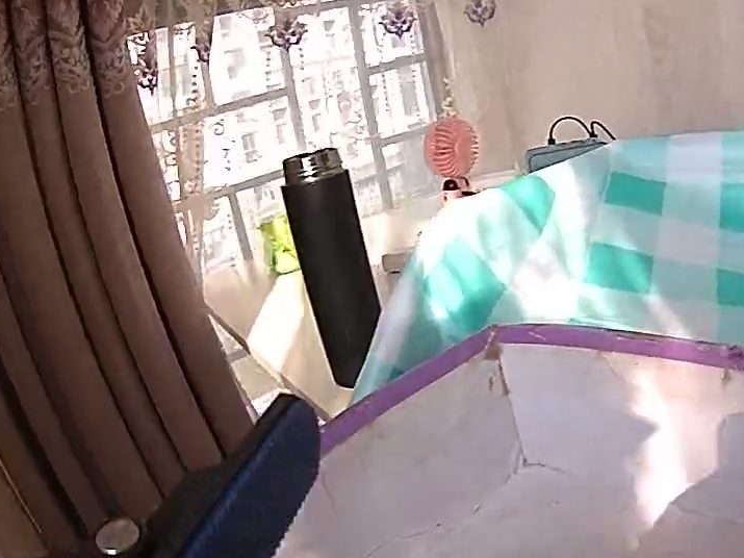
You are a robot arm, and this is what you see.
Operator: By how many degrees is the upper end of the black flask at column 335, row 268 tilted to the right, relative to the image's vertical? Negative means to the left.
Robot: -11
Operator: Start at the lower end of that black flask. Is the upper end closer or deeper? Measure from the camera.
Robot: closer
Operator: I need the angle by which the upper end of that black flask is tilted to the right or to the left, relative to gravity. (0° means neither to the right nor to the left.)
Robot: 6° to the right
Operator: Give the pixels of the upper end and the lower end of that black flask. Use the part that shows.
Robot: column 314, row 150 and column 361, row 385
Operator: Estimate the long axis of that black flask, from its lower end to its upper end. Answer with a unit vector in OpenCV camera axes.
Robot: x=-0.18, y=-0.95, z=-0.27
